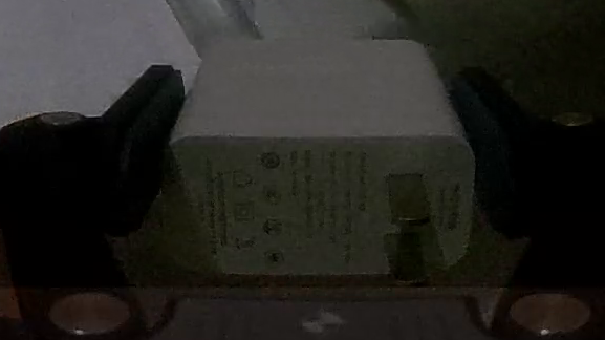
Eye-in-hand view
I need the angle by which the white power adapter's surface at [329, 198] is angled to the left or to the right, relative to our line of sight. Left by 2 degrees
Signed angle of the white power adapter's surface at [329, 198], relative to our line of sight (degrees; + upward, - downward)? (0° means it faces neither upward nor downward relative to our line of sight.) -22
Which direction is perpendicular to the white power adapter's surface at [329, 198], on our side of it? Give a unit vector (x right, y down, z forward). x=-0.06, y=0.33, z=-0.94
